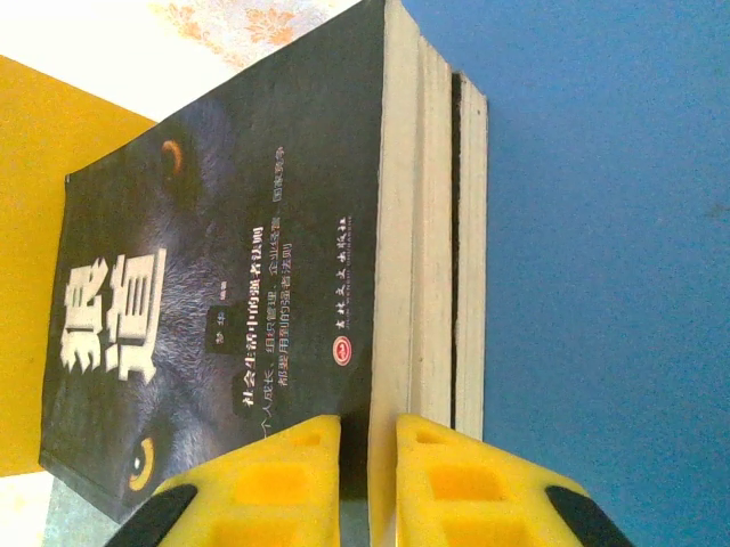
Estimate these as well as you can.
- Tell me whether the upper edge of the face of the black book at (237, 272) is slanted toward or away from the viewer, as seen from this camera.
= Away.
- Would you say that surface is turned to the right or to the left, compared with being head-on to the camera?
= Left.
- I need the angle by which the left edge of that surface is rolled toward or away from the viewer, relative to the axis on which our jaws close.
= 39 degrees away.
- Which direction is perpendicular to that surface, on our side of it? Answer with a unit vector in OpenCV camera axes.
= [-0.64, -0.10, -0.76]
